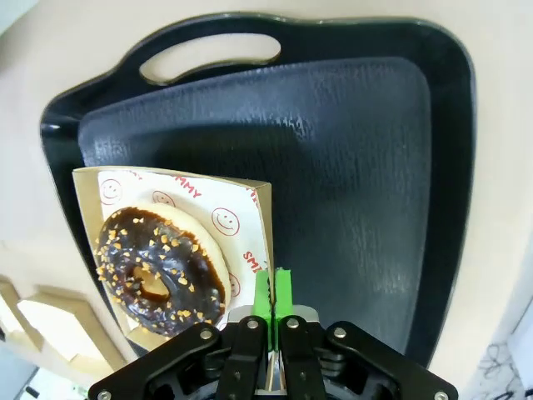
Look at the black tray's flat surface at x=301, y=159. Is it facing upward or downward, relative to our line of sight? downward
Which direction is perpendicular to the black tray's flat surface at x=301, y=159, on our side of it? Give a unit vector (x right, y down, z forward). x=-0.18, y=0.41, z=-0.90
